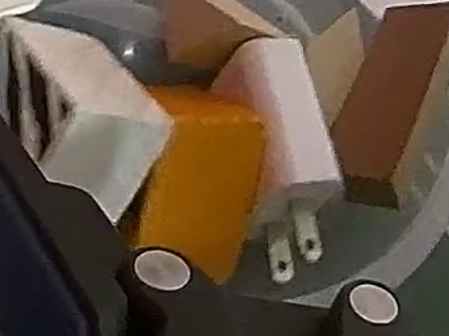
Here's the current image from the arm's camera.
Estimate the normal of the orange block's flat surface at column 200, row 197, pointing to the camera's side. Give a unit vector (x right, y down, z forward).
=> [0.50, 0.29, -0.82]
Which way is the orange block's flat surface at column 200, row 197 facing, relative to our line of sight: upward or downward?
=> Down
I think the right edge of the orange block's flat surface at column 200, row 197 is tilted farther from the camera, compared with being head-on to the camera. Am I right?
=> Yes
